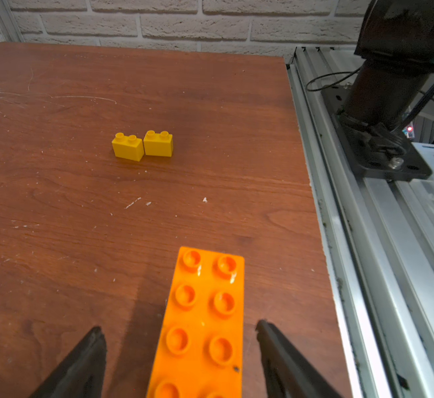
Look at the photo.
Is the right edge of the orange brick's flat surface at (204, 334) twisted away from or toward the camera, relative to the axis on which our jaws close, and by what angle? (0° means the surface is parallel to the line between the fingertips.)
1 degree toward the camera
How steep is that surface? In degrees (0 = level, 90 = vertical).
1 degree
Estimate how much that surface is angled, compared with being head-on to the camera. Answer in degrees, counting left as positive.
-3
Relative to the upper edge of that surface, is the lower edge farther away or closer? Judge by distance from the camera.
Closer
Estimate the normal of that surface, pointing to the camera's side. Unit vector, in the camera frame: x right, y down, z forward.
(0.09, -0.69, -0.72)
